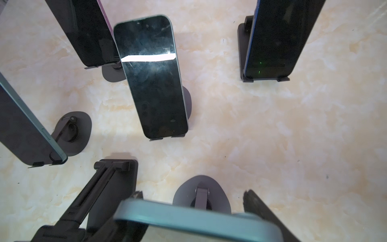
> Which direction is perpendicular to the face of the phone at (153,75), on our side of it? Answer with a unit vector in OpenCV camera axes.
x=0.01, y=0.40, z=-0.91
